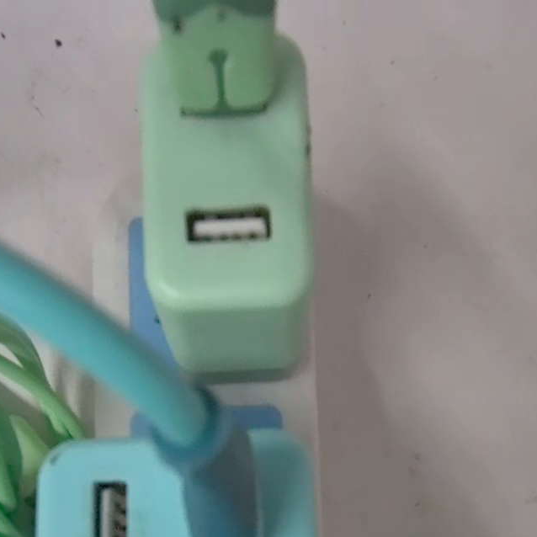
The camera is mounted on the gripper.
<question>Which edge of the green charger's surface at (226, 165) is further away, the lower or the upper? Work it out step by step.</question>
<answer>Normal (right, down, forward): x=-0.02, y=-0.37, z=-0.93
Result: upper</answer>
